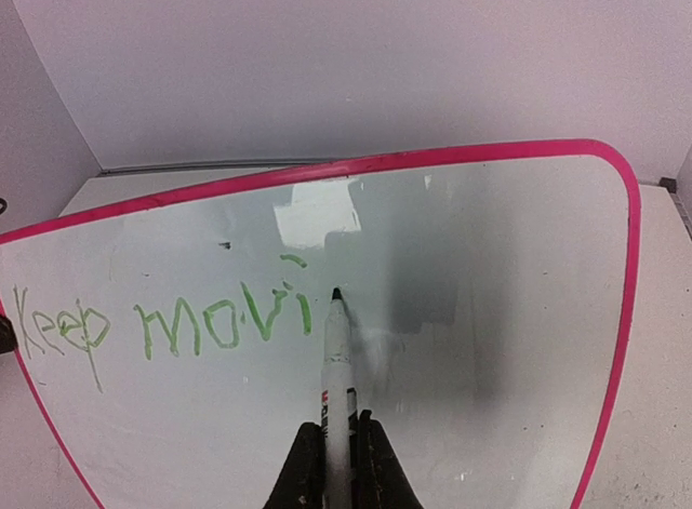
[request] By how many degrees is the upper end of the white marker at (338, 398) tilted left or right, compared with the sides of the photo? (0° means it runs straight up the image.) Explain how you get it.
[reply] Ends: upper (335, 289); lower (341, 508)
Result: left by 1°
